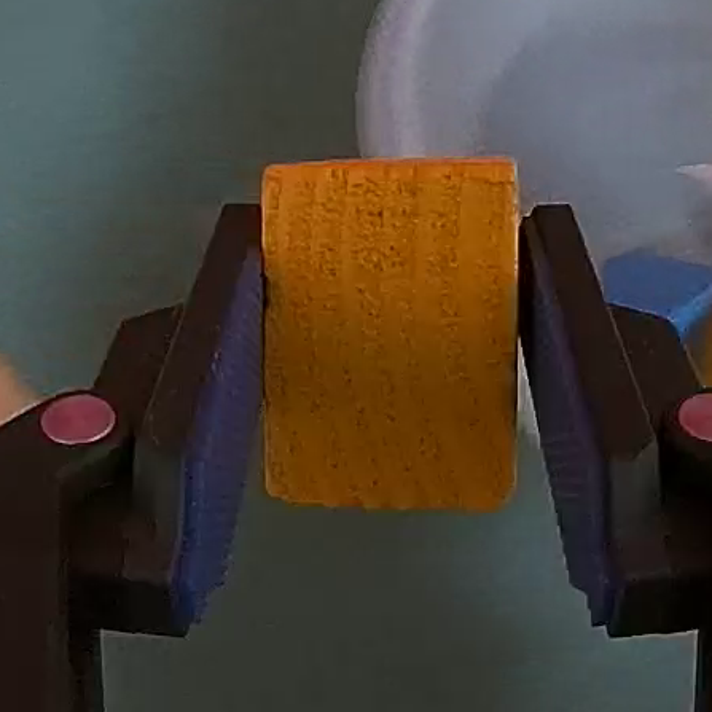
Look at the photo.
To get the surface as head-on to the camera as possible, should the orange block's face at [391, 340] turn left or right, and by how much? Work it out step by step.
Normal (right, down, forward): (-0.15, 0.34, -0.93)
Result: Turn it right by 7°.
